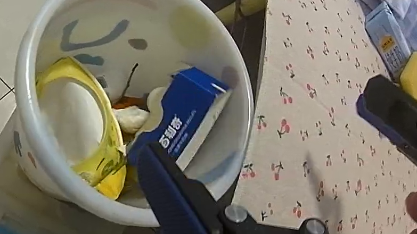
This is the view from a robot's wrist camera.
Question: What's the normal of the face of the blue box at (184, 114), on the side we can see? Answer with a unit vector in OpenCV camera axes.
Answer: x=-0.41, y=-0.07, z=-0.91

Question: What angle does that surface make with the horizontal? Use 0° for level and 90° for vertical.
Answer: 61°

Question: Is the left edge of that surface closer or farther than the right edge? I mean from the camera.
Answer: farther

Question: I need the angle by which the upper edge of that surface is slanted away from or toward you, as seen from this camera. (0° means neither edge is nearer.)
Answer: away from me by 5°

